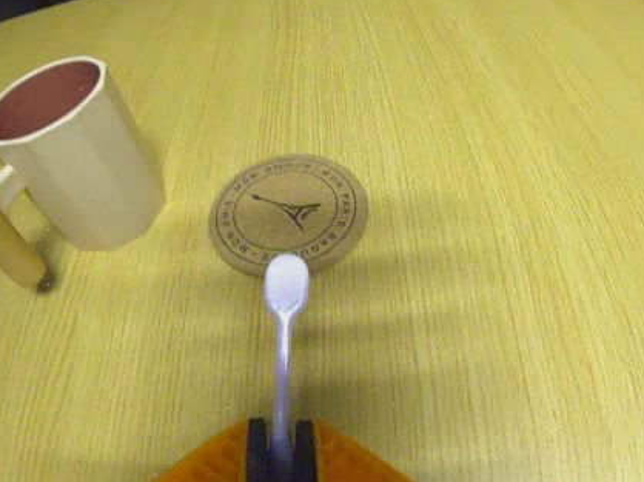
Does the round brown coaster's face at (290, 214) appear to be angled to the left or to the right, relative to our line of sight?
Left.

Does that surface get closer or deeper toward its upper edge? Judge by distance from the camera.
Deeper.

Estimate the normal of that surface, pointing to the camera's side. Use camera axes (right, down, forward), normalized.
x=-0.12, y=-0.57, z=-0.81

